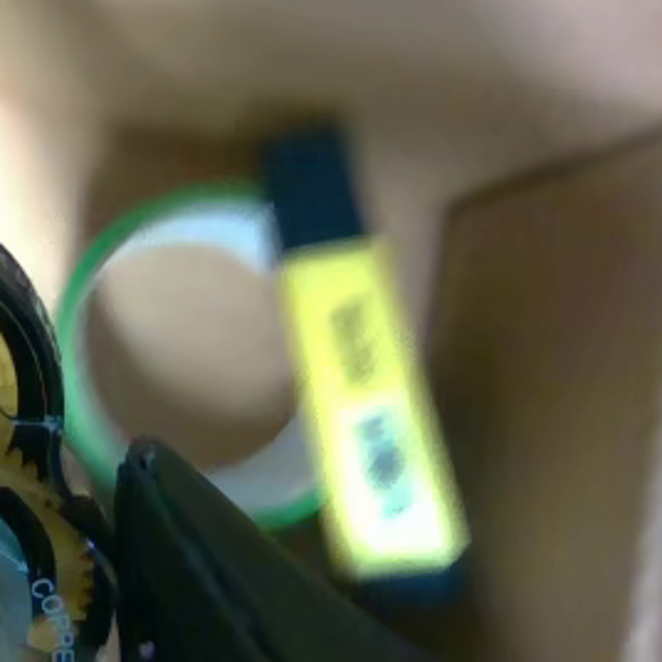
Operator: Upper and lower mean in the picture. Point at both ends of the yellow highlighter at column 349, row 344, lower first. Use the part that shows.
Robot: column 408, row 581 and column 297, row 134
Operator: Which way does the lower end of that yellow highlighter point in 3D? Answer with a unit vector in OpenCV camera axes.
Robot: x=0.19, y=0.98, z=0.02
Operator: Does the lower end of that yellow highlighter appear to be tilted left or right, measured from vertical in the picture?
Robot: Right.
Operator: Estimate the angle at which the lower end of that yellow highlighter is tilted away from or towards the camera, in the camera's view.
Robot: Away by 2 degrees.
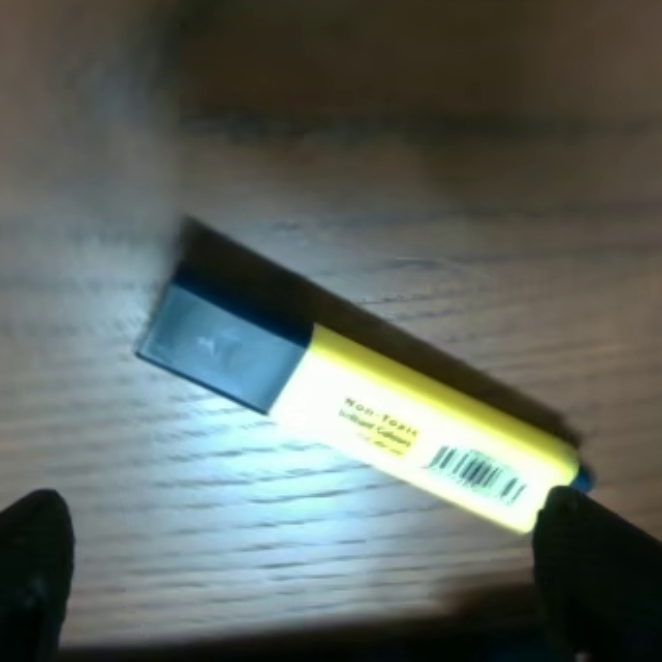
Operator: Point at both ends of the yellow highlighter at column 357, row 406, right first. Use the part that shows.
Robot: column 580, row 507 and column 155, row 313
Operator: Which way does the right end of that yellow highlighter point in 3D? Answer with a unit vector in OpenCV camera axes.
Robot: x=0.87, y=0.42, z=0.26
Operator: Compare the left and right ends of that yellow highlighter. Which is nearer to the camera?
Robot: Left.
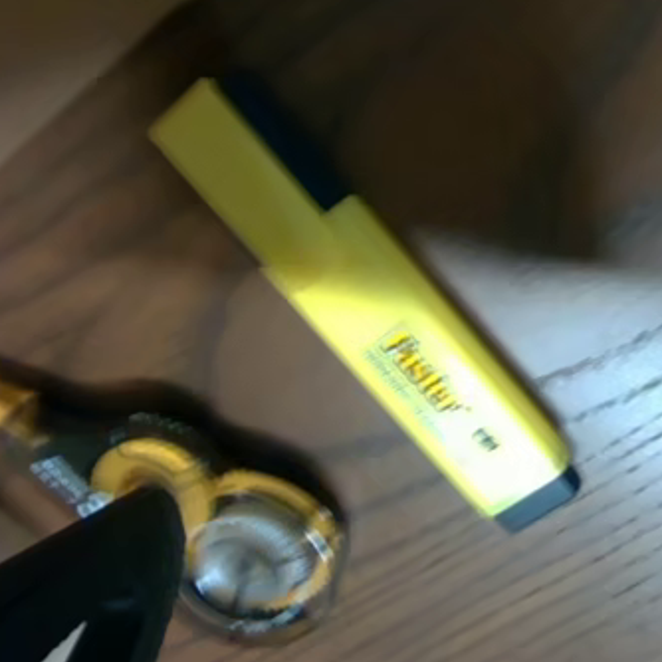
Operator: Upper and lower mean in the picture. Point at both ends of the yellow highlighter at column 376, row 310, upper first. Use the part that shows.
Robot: column 185, row 92 and column 555, row 512
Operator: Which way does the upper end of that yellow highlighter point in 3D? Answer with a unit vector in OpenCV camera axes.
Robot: x=-0.66, y=-0.74, z=-0.12
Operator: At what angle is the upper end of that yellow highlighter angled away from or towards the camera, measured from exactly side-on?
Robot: Towards by 10 degrees.
